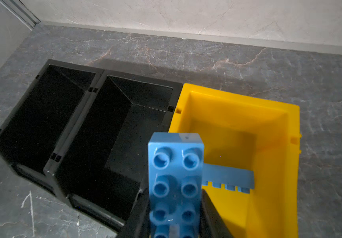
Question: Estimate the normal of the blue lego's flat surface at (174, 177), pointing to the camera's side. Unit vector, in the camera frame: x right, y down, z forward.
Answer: (-0.06, 0.08, -1.00)

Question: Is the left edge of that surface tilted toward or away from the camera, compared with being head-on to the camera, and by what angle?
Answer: 2 degrees away from the camera

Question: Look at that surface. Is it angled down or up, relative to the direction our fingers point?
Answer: Up

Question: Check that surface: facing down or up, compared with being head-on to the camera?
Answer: Down

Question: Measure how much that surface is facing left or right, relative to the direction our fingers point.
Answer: 2 degrees left

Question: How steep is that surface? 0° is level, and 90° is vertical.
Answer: 27 degrees

